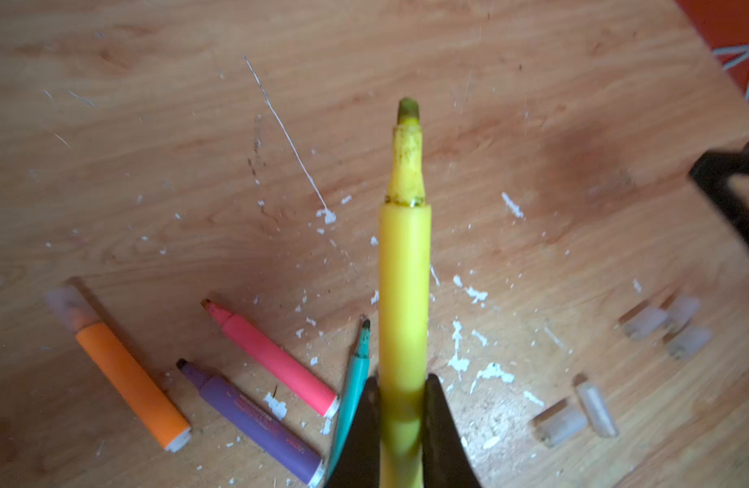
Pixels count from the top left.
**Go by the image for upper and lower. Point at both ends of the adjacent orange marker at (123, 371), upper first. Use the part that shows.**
(55, 288) and (183, 446)

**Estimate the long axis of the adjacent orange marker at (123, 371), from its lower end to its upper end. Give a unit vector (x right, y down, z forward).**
x=-0.72, y=-0.68, z=0.15

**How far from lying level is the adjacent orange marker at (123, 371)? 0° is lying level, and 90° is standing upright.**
1°

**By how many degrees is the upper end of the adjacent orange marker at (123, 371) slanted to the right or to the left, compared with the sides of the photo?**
left by 39°

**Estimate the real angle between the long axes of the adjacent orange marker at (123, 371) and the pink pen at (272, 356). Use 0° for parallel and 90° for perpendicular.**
7°

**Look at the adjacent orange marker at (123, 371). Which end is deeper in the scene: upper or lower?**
upper

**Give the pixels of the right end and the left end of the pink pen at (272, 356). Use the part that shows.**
(336, 411) and (204, 299)

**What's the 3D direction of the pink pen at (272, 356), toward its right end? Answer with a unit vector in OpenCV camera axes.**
x=0.80, y=0.59, z=-0.10

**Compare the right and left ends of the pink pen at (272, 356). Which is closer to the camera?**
right

